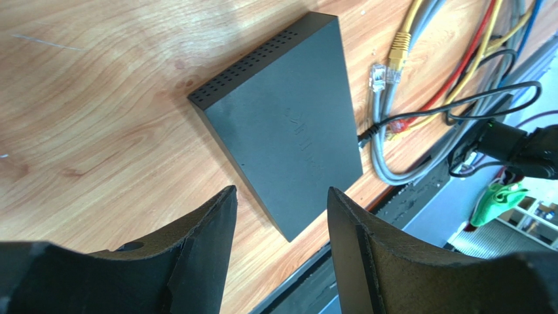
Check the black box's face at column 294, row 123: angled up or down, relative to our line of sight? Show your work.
Normal (right, down, forward): [0.58, 0.45, -0.68]
Result: Down.
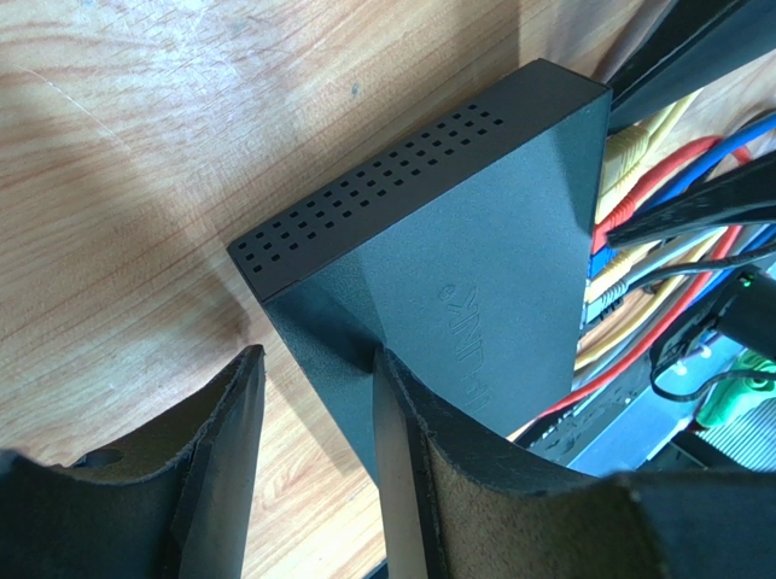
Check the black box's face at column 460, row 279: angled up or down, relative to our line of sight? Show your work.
Normal (right, down, forward): [0.53, 0.57, -0.63]
Result: Down.
